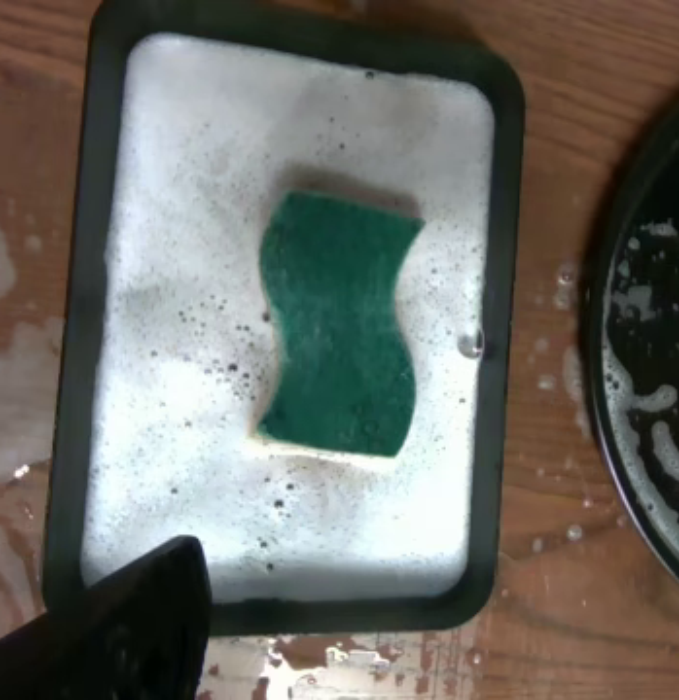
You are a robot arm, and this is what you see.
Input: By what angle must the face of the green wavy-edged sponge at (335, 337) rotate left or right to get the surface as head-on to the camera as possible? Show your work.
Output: Normal (right, down, forward): (0.01, 0.00, -1.00)
Result: 0 deg
